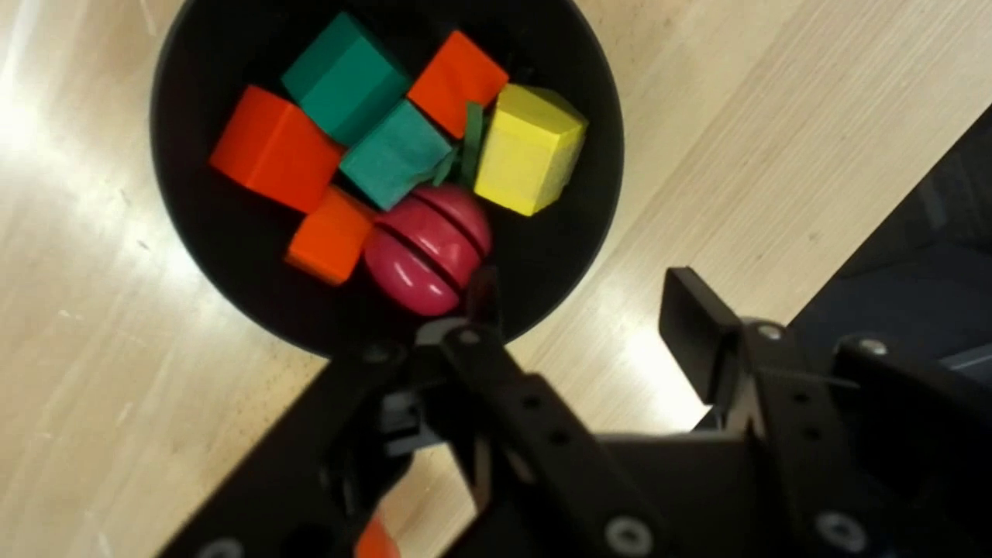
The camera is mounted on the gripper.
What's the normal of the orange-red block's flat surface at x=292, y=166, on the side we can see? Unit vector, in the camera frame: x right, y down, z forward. [0.69, 0.42, -0.58]
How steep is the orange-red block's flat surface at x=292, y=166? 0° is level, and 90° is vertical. 39 degrees.
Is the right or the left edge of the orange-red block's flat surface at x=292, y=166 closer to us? Left.
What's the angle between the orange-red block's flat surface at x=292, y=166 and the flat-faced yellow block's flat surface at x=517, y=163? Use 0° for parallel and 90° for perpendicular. 58 degrees.
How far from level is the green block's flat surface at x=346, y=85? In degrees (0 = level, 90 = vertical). 4 degrees.
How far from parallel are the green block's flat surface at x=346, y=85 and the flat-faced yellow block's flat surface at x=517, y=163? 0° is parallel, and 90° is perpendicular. 25 degrees.
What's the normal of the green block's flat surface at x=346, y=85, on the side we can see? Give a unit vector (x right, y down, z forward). [0.17, 0.37, -0.91]
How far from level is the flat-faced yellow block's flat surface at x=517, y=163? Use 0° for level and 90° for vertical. 21 degrees.
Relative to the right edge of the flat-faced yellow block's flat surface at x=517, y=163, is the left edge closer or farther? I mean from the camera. Farther.
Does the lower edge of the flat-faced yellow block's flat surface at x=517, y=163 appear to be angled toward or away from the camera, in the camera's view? Away.
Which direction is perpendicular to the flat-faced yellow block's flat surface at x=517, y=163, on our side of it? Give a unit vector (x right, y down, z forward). [-0.24, 0.50, -0.83]
